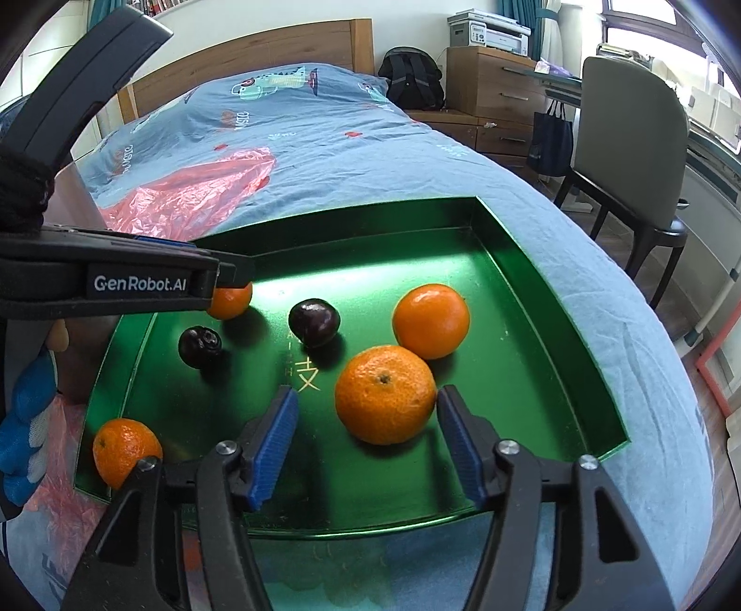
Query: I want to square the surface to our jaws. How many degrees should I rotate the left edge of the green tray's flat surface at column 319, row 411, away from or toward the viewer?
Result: Turn it 5° toward the viewer.
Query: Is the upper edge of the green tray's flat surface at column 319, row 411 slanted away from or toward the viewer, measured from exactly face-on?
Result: Away.
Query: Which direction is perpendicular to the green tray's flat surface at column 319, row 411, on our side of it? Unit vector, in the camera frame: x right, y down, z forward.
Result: [-0.07, -0.67, -0.74]
